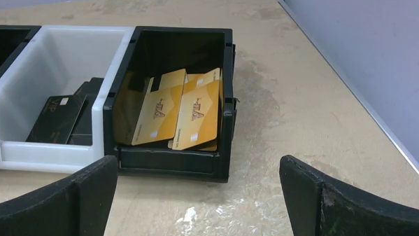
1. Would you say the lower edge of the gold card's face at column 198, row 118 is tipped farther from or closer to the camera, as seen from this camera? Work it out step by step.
Normal (right, down, forward): x=-0.52, y=-0.59, z=-0.62
Result: Closer to the camera
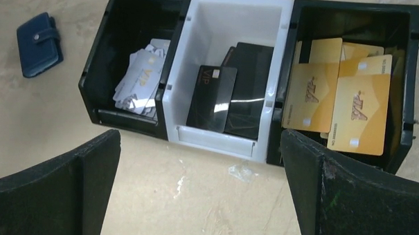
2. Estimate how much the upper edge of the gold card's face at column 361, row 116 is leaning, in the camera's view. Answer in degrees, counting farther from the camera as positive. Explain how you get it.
Normal (right, down, forward): x=-0.69, y=-0.30, z=-0.66
Result: 18
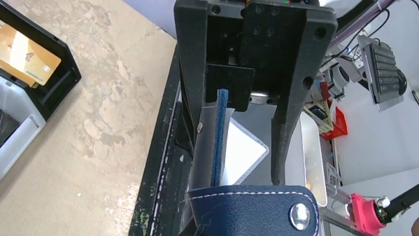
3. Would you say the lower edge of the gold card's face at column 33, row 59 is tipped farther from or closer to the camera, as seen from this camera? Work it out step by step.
Normal (right, down, forward): x=0.49, y=-0.15, z=-0.86
Result: Closer to the camera
